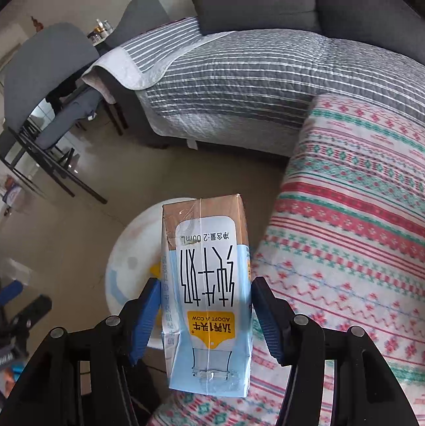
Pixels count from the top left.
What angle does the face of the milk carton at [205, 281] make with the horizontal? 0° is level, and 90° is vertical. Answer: 19 deg
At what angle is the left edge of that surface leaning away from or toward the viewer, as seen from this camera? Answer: 15 deg away
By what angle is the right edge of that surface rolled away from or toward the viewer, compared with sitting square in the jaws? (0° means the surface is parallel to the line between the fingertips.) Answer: 15 deg toward
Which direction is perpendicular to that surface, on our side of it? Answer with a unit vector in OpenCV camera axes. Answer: x=-0.23, y=-0.21, z=-0.95
